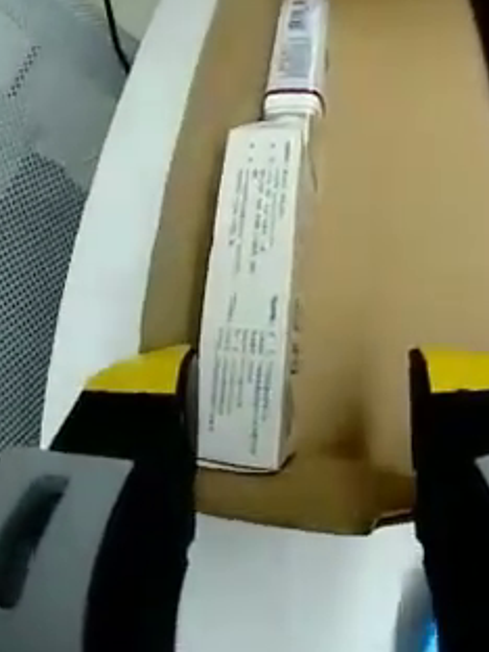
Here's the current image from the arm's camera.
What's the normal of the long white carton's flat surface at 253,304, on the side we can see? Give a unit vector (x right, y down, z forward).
x=-0.23, y=-0.14, z=-0.96

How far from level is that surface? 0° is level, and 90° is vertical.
4°

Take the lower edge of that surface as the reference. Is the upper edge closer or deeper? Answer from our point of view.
deeper

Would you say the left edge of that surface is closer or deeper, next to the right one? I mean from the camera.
deeper

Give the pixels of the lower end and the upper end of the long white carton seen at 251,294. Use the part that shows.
233,470 and 274,117

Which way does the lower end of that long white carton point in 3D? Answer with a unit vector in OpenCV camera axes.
x=-0.12, y=0.98, z=-0.13

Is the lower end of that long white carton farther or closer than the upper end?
closer

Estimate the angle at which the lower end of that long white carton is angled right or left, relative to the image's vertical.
7° left

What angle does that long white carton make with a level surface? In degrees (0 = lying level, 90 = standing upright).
1°

